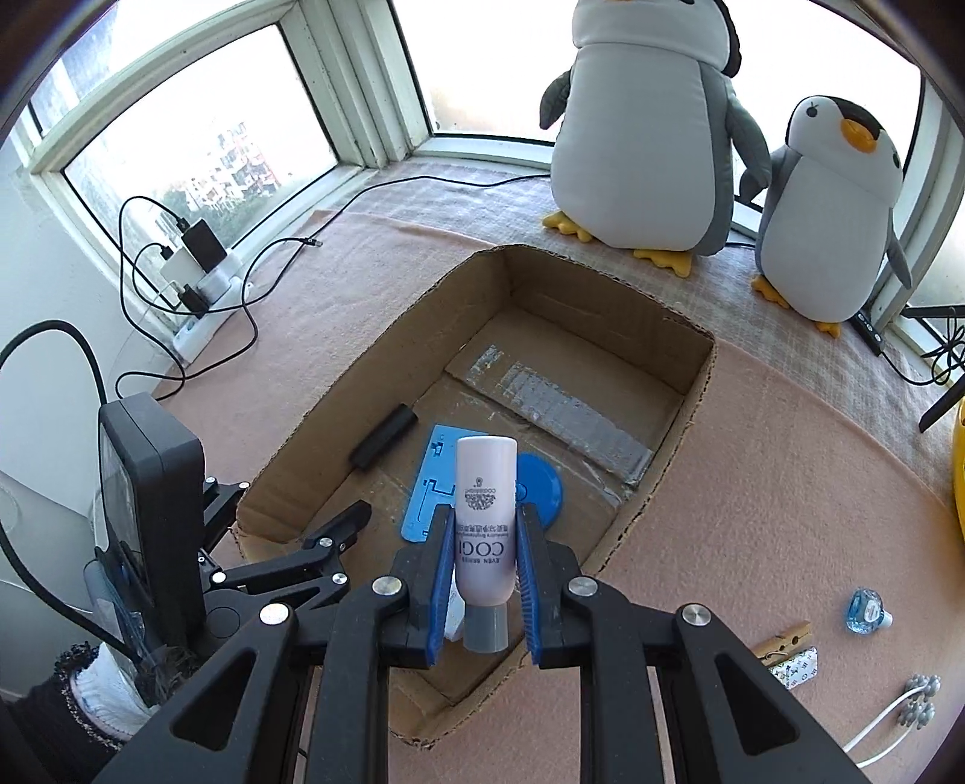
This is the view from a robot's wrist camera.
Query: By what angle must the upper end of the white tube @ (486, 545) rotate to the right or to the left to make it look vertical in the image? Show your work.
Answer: Ends: upper (486, 436); lower (486, 652)
Result: 0°
